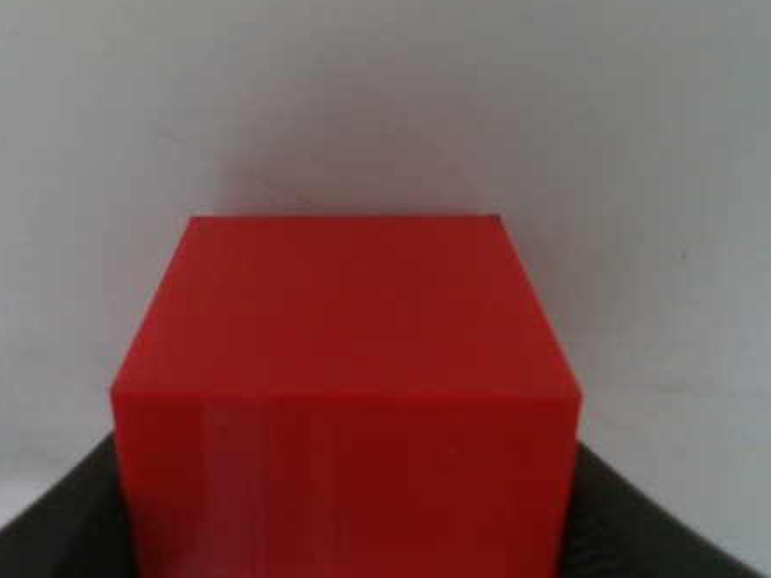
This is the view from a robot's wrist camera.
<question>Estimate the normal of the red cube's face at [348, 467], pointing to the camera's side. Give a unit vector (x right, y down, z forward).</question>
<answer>(0.07, 0.43, -0.90)</answer>
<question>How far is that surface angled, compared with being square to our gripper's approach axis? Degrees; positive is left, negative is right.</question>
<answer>2</answer>
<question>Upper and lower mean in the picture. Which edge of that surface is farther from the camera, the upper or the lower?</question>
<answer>lower</answer>
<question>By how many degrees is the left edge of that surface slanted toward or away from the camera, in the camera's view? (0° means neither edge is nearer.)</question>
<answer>toward by 1°</answer>
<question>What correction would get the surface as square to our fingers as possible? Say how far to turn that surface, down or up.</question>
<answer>turn it up by 4°</answer>
